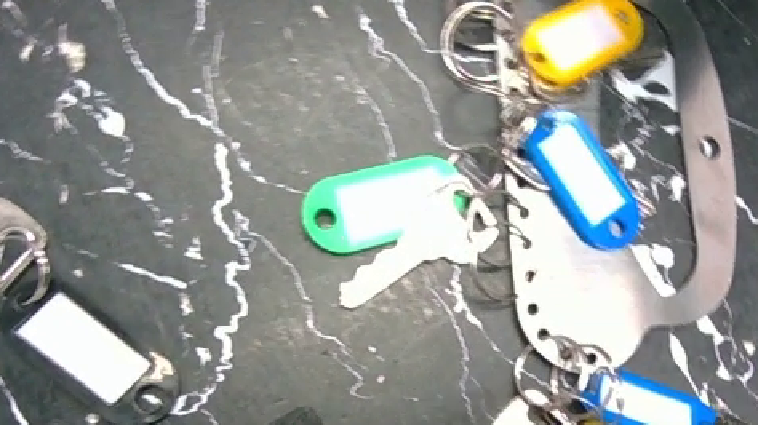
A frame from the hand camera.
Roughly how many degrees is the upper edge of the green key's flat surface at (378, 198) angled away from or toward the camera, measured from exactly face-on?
19 degrees away from the camera.

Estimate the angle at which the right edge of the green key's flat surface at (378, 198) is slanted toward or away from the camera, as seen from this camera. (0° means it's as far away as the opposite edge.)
7 degrees away from the camera.

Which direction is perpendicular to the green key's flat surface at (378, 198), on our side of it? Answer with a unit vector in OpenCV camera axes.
x=0.11, y=-0.30, z=-0.95

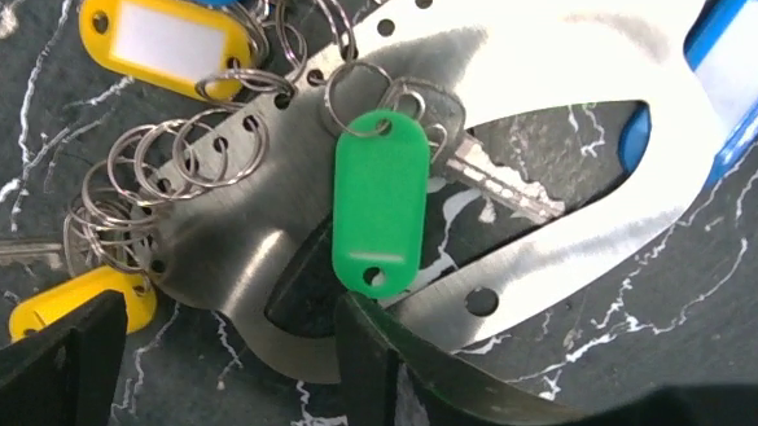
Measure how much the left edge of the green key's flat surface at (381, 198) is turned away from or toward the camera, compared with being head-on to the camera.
4 degrees away from the camera.

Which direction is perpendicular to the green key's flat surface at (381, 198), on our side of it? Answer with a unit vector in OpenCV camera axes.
x=-0.08, y=0.25, z=-0.97

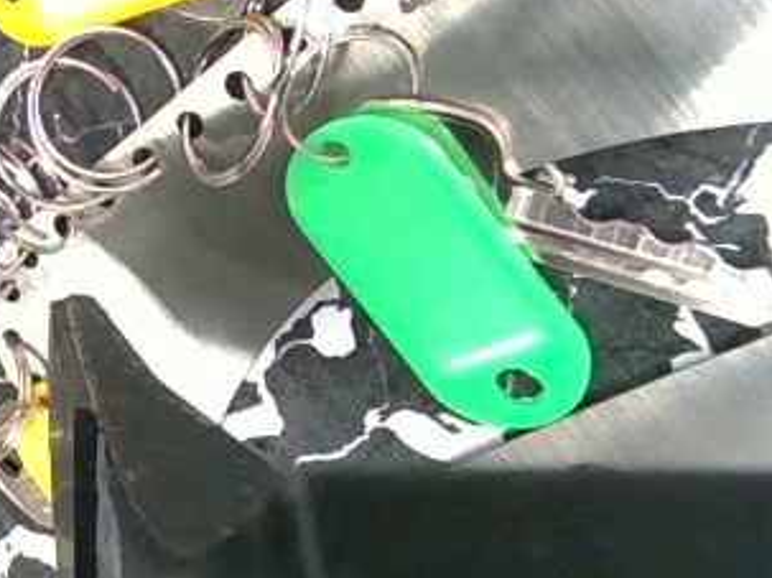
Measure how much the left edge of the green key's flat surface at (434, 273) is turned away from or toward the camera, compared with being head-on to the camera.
15 degrees away from the camera.

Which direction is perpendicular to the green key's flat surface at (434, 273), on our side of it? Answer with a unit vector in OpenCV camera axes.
x=-0.28, y=0.43, z=-0.86

